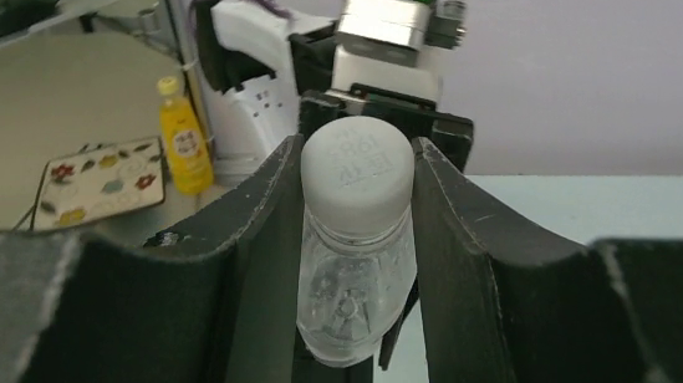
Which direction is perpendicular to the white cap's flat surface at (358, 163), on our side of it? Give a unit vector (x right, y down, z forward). x=-0.01, y=-0.45, z=-0.89
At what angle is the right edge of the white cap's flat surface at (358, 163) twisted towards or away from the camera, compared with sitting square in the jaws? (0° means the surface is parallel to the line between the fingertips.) 2° away from the camera
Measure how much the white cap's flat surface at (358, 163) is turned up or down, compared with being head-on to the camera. 30° up
